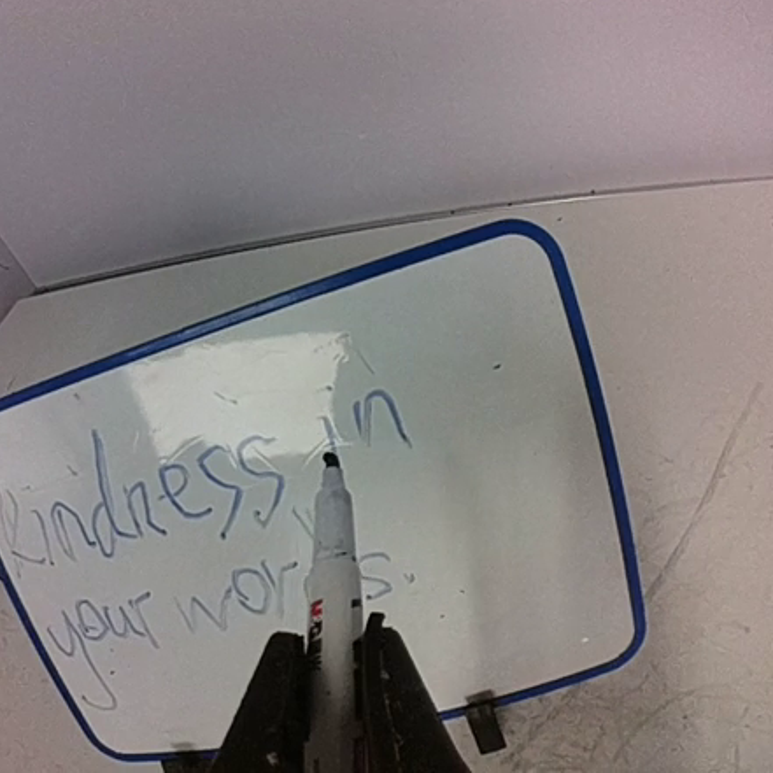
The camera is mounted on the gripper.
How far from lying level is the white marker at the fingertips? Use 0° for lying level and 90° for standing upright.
19°
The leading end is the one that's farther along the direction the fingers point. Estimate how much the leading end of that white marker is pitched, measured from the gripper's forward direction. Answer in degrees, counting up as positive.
-4
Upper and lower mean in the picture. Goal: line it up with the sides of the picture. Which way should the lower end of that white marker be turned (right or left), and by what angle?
turn it right by 1°
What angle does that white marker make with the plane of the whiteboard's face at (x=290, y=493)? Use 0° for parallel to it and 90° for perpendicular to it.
76°
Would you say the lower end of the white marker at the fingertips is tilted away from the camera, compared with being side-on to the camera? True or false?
false
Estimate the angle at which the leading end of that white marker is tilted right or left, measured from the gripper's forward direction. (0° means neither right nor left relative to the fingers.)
right by 1°
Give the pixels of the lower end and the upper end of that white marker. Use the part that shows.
(x=333, y=772) and (x=336, y=453)
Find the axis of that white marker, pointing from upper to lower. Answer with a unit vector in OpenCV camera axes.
(0.07, 0.43, -0.90)
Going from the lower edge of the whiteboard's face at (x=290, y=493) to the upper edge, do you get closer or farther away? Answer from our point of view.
closer
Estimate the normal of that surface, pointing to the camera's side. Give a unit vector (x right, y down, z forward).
(-0.03, 0.22, -0.98)
